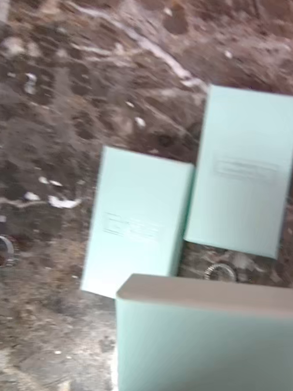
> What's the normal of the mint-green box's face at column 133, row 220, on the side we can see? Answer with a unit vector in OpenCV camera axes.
[-0.29, -0.10, -0.95]
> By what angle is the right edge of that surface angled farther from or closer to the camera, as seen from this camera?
20 degrees closer
